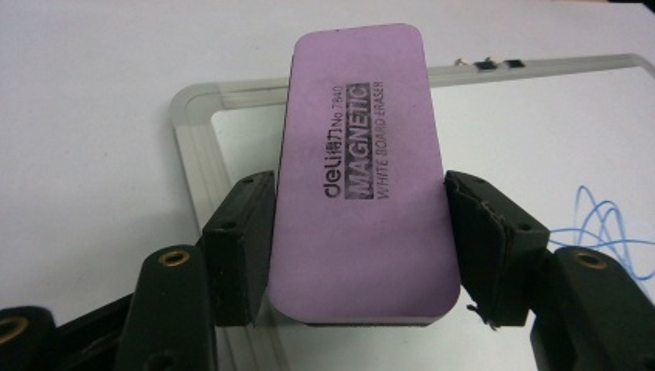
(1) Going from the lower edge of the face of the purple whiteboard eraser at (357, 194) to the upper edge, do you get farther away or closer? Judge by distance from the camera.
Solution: Farther away.
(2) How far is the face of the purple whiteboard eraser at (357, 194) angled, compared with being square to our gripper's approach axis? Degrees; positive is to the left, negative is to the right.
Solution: 2
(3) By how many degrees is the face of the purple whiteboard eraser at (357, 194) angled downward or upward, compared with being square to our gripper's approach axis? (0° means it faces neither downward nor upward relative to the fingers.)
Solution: 40 degrees upward.
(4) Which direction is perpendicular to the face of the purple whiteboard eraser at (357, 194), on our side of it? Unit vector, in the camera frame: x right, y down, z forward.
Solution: x=-0.02, y=-0.38, z=-0.92
